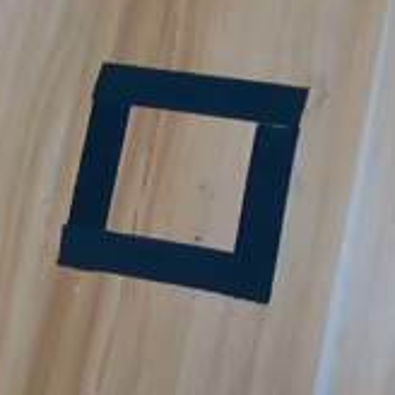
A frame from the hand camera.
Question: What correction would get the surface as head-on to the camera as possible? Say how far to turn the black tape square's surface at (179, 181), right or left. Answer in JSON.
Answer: {"turn": "right", "degrees": 13}

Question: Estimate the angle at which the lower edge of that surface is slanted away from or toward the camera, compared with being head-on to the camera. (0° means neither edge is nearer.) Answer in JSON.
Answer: {"direction": "toward", "degrees": 14}

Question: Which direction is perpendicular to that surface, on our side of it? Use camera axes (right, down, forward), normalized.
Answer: x=-0.20, y=-0.22, z=-0.95

